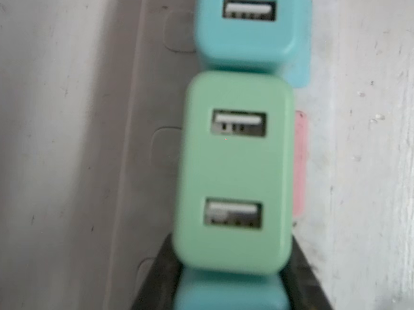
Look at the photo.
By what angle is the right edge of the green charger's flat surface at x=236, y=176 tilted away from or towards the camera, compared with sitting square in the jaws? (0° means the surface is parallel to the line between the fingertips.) 4° towards the camera
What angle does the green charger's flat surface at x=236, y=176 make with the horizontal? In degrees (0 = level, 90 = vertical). 2°
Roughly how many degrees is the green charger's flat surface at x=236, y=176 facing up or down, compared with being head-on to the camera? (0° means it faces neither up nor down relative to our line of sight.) 8° down
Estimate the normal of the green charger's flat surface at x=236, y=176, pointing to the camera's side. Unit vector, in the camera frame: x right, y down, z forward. (-0.13, 0.08, -0.99)
